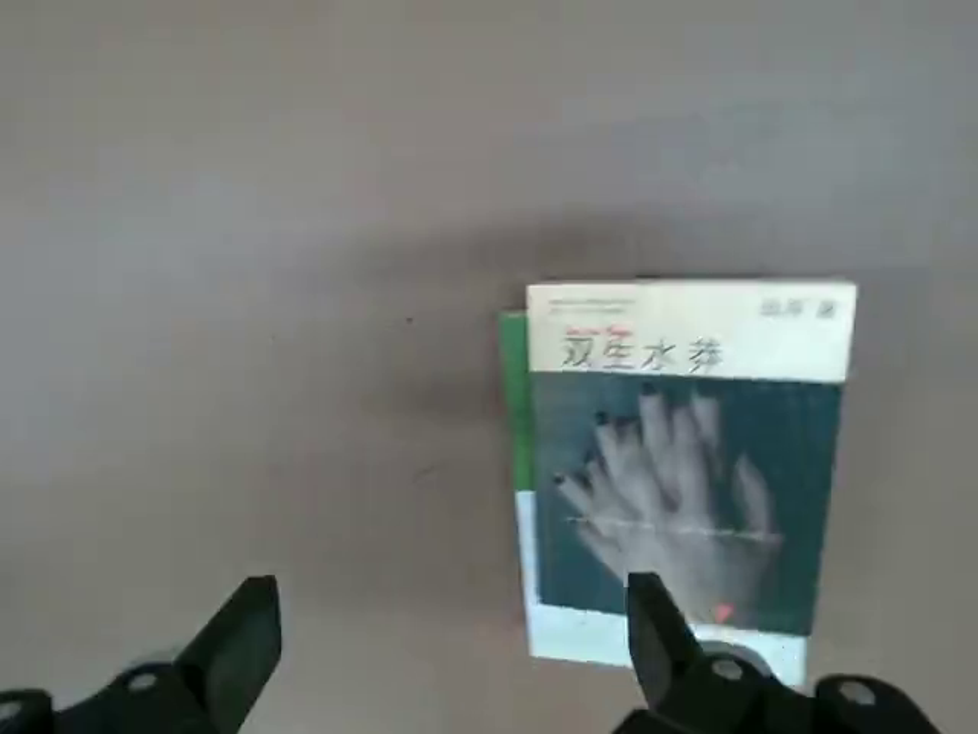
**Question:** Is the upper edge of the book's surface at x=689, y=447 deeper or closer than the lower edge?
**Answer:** Closer.

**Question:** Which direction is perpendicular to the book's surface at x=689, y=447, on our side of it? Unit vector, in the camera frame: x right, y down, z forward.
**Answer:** x=-0.27, y=0.29, z=-0.92

